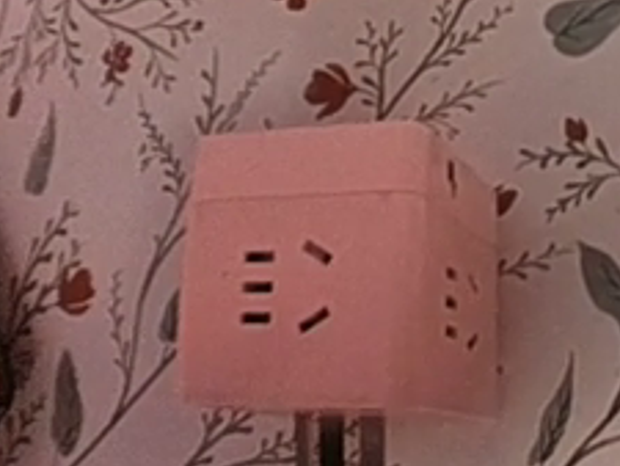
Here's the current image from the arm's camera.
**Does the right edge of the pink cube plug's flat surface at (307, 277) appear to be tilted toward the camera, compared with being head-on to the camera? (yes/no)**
Yes

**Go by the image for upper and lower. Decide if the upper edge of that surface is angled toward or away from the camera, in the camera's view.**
Away

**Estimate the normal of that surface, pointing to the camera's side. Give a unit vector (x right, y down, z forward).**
x=-0.47, y=-0.23, z=-0.85

